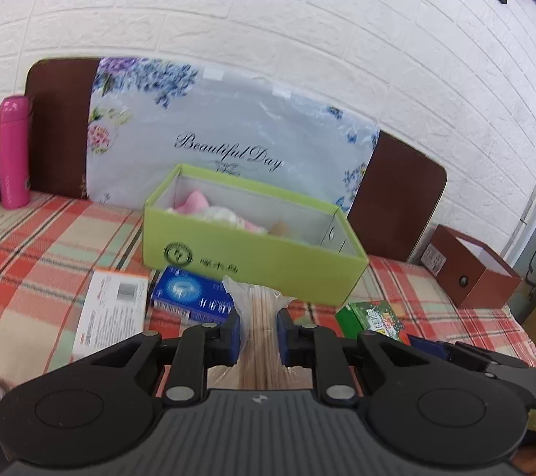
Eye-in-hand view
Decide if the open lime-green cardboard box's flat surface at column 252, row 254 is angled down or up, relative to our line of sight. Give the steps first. Normal (right, down, forward): (0.02, 0.55, -0.84)
Result: Down.
